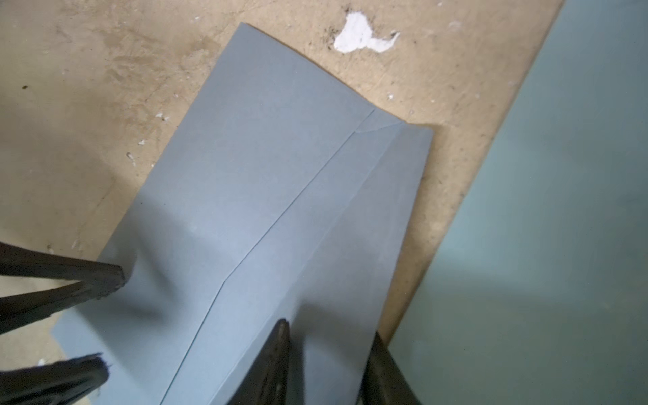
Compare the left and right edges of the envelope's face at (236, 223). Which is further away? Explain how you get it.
Normal (right, down, forward): [-0.26, -0.13, -0.96]
Result: Left.
